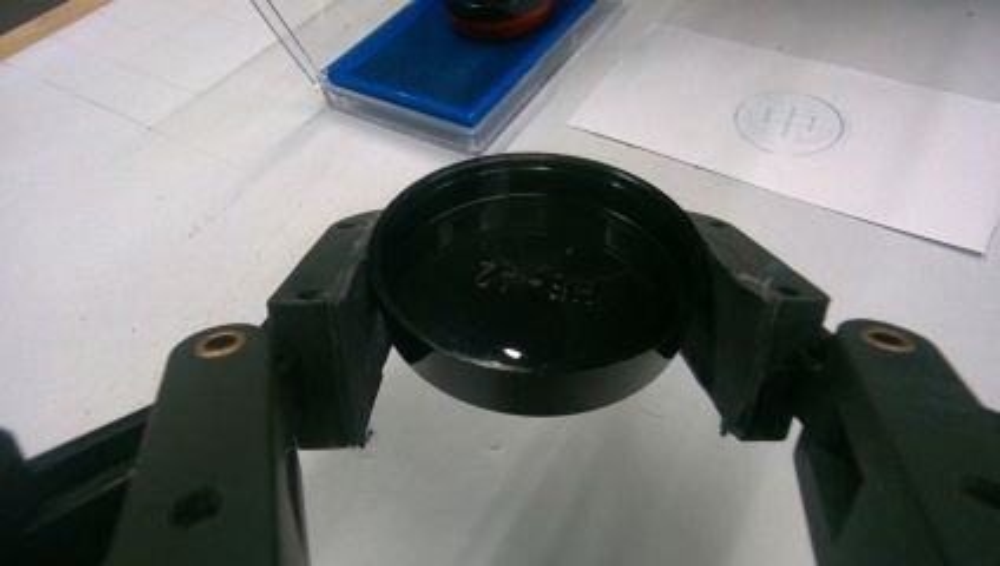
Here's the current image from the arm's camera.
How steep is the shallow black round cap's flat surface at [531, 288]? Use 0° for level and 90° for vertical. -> 5 degrees
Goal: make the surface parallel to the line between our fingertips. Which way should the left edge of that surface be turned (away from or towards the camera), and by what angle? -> turn it towards the camera by 3 degrees
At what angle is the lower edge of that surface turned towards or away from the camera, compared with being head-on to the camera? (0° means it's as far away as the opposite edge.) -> towards the camera by 39 degrees
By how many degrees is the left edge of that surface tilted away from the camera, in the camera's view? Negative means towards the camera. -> 0
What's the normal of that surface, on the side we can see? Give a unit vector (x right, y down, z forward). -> x=-0.05, y=-0.64, z=-0.77
